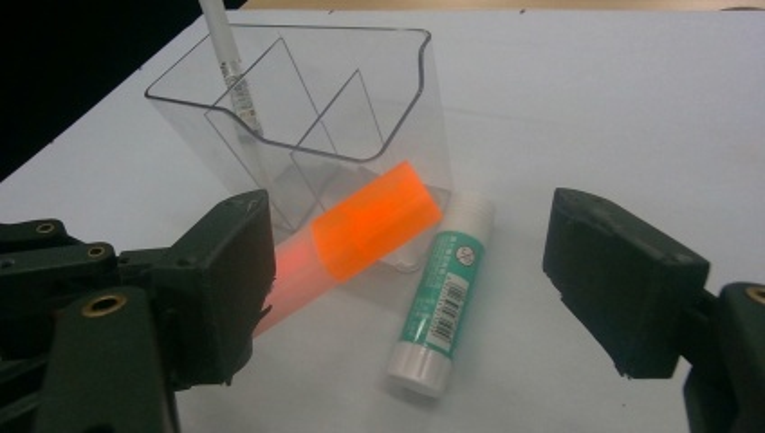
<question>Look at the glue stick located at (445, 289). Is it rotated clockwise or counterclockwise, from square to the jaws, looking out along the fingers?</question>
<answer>clockwise</answer>
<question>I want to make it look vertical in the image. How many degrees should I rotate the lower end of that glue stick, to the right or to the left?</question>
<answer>turn it to the right by 18°</answer>
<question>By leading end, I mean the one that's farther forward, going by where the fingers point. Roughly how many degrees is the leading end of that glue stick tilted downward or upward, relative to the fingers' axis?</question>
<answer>upward by 41°</answer>
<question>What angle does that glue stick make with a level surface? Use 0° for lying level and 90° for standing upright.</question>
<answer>1°</answer>
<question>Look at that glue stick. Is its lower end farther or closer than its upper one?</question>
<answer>closer</answer>
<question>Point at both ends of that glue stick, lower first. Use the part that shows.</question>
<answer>(411, 389) and (476, 195)</answer>
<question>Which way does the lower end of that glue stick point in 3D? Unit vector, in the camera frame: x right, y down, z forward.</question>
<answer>[-0.37, 0.79, -0.48]</answer>
